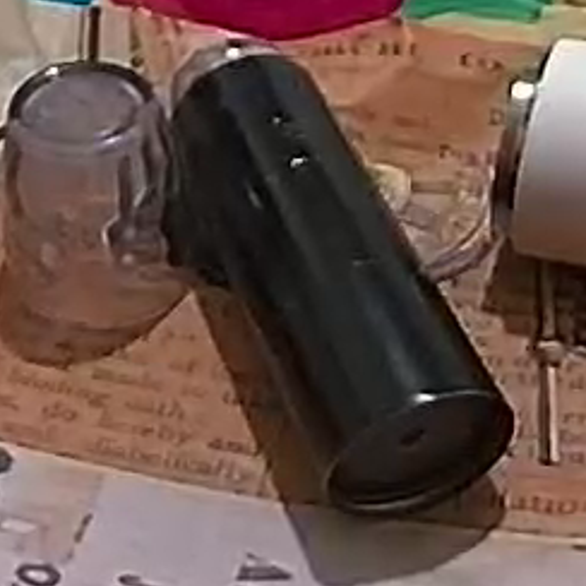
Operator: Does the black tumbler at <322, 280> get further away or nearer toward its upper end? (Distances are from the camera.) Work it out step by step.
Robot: Ends: upper <203, 57>; lower <443, 499>
Axis, lower to upper (right, down, forward): (-0.33, -0.67, 0.66)
Result: further away
